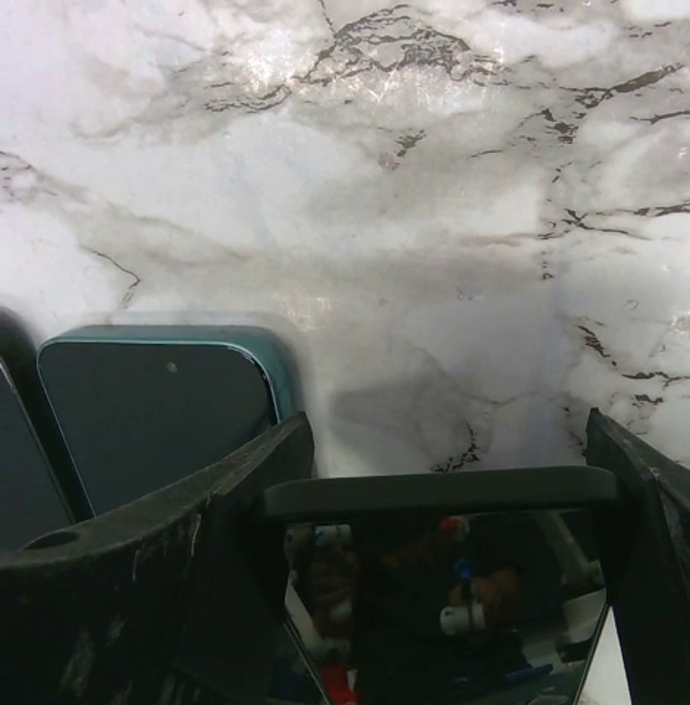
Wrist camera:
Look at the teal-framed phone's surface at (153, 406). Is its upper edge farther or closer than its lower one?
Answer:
closer
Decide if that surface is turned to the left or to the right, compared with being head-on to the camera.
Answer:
to the left
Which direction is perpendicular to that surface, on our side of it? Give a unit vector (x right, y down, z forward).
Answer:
[-0.34, 0.39, -0.85]
